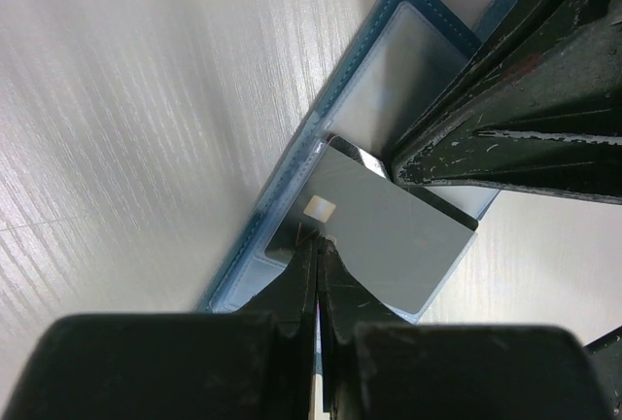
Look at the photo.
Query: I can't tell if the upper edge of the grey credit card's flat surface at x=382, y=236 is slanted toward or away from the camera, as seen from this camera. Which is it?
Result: toward
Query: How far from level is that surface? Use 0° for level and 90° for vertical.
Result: 5 deg
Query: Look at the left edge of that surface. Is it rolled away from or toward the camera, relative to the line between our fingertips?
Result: toward
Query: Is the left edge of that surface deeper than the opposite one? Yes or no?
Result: no
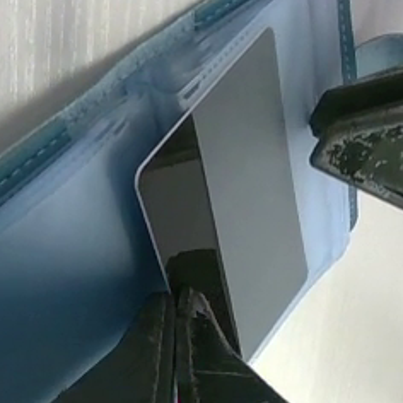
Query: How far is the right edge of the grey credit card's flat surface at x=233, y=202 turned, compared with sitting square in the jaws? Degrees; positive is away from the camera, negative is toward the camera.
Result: 50
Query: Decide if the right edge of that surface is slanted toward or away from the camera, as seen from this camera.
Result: away
